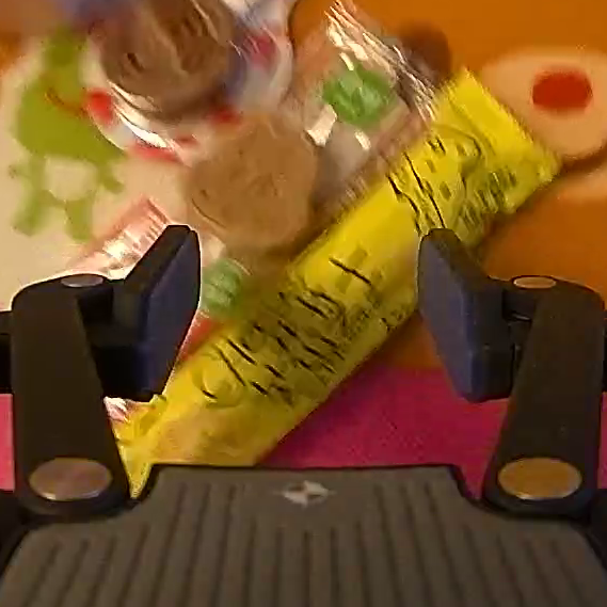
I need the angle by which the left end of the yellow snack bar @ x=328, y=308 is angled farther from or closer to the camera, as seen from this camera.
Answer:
Closer by 3°
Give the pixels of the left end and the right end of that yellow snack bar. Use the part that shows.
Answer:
x=134, y=488 and x=512, y=114
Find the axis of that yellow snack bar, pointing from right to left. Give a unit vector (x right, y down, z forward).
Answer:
(-0.71, 0.71, -0.03)
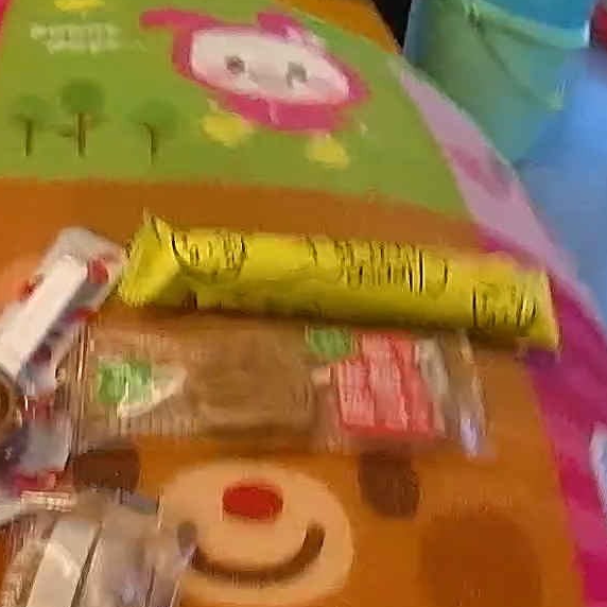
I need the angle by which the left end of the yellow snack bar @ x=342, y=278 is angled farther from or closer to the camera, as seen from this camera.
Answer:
Closer by 13°
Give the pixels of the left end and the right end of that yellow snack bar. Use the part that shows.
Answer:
x=118, y=262 and x=560, y=311
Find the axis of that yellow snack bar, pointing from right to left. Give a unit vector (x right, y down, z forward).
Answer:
(-0.99, -0.06, -0.16)
